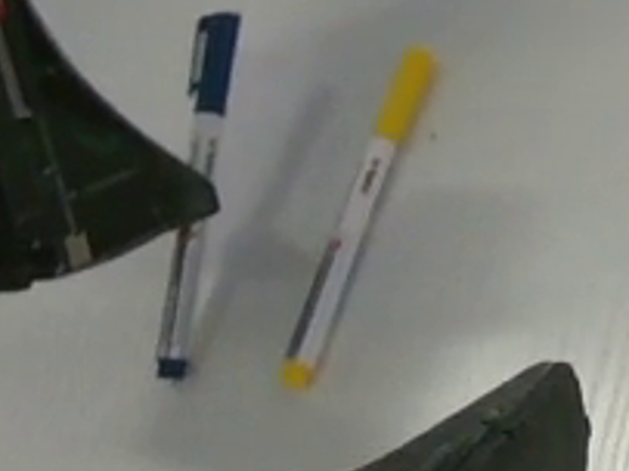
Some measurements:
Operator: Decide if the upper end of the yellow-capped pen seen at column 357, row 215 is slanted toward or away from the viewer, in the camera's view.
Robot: away from the viewer
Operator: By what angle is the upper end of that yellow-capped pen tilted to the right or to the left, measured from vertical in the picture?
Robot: to the right by 22 degrees
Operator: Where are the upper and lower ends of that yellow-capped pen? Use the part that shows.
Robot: column 424, row 48 and column 289, row 386
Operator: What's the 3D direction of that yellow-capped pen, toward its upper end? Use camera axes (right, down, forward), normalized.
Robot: x=0.34, y=-0.89, z=0.30
